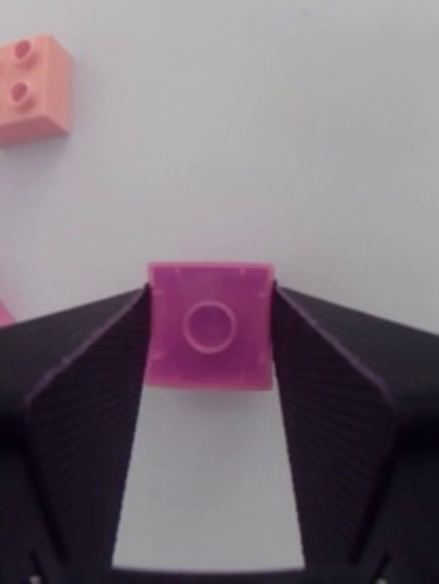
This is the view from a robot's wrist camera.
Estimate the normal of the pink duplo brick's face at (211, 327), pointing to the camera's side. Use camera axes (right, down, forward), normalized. [-0.06, 0.07, -1.00]
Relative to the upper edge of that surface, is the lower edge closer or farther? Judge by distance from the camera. Farther
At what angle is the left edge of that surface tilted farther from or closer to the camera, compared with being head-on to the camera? 4 degrees farther from the camera
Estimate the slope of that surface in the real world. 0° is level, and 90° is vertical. 7 degrees
